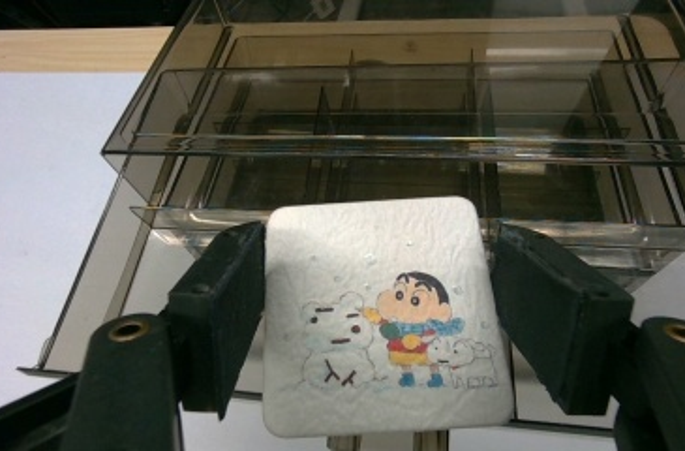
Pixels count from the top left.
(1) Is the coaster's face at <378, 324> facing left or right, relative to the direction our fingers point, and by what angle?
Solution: Left by 6 degrees.
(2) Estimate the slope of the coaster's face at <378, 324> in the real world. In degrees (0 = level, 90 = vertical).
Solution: 8 degrees.
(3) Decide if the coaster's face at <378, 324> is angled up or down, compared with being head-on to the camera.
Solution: Up.
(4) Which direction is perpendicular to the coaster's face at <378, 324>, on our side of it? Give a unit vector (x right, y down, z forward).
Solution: x=-0.06, y=-0.41, z=-0.91
